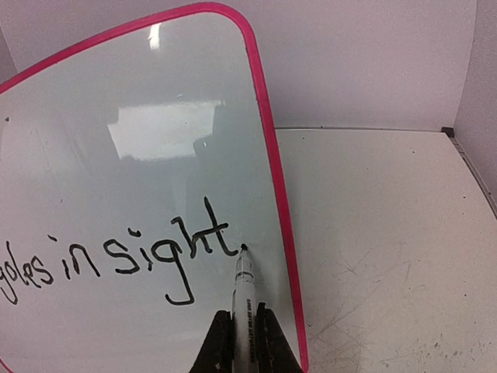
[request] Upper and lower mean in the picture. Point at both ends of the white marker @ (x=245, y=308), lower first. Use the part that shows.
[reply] (x=244, y=372) and (x=245, y=244)
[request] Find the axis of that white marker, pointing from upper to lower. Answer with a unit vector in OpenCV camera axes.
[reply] [0.01, 0.20, -0.98]
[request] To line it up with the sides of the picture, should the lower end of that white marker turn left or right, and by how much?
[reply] turn it right by 1°
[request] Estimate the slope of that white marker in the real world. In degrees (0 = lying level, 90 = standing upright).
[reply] 31°
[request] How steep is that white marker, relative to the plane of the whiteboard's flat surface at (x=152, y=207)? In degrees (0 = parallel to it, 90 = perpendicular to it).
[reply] 86°
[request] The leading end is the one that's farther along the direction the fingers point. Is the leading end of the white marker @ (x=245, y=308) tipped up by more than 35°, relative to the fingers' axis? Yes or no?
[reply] no
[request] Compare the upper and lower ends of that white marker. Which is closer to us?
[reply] lower
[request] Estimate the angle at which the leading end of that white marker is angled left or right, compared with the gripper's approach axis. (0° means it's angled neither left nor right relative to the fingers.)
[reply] right by 1°
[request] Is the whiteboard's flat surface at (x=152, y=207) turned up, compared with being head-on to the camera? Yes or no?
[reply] no
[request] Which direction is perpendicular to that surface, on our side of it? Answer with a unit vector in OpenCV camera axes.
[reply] [0.06, 0.24, -0.97]
